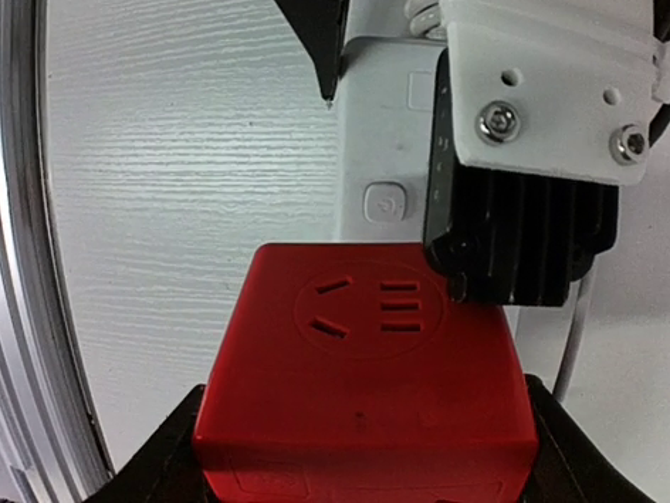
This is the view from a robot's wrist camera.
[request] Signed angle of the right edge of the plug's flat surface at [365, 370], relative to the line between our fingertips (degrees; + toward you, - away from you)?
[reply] -1
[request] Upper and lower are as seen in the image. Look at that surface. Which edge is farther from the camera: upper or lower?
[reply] the upper edge
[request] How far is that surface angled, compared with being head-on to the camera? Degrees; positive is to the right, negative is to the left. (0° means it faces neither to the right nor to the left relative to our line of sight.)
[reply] 0
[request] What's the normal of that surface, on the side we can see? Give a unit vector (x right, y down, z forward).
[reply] [-0.03, -0.82, -0.58]
